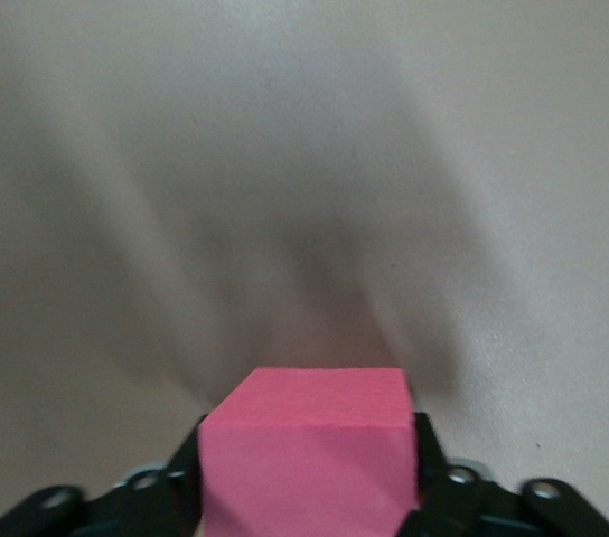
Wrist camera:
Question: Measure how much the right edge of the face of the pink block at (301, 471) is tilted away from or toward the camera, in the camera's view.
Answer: 9 degrees toward the camera.

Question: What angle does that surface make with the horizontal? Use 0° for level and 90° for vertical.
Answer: 2 degrees.

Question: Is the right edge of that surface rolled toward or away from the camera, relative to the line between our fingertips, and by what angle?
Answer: 4 degrees toward the camera.

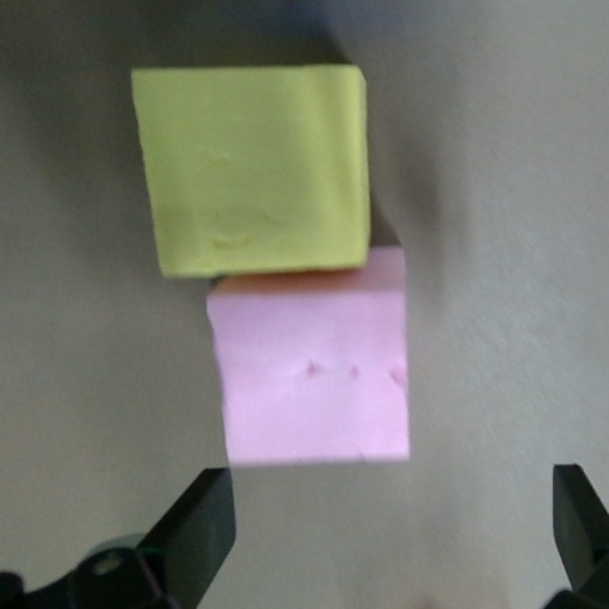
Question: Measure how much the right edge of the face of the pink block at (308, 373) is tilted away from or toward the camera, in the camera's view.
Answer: 8 degrees toward the camera.

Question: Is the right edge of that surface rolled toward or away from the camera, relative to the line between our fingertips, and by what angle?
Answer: 4 degrees away from the camera.

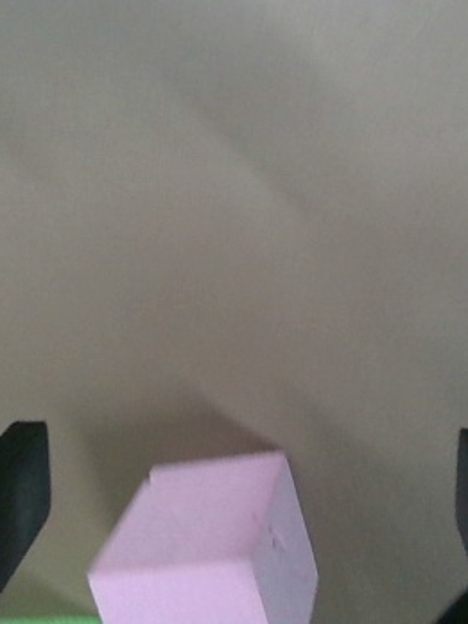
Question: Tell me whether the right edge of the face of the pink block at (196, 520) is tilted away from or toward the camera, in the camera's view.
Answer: Toward the camera.

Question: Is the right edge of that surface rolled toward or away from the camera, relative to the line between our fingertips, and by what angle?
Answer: 13 degrees toward the camera.

